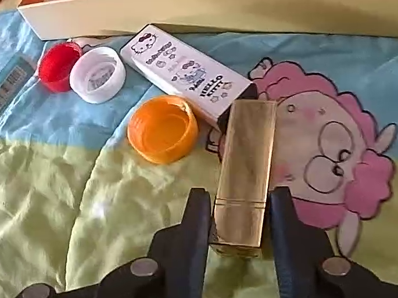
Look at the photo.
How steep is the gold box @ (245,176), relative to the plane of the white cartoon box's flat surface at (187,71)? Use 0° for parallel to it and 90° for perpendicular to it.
3 degrees.
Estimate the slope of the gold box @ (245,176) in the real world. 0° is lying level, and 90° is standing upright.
4 degrees.
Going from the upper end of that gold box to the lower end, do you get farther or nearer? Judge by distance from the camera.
Nearer.
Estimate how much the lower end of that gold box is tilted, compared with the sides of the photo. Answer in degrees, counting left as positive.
9
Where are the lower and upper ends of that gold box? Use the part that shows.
(233,254) and (257,99)
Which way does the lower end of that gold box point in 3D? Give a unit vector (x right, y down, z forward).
(-0.20, 0.91, -0.35)
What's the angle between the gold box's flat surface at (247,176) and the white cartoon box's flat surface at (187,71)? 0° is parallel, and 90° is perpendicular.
7 degrees.
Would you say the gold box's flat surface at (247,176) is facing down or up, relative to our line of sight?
Up.
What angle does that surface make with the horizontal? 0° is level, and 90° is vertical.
7 degrees.
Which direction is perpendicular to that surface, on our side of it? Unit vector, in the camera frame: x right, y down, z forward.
(-0.19, -0.39, -0.90)
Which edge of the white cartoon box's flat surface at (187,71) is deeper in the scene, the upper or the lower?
Upper.
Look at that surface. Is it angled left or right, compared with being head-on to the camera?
Left.
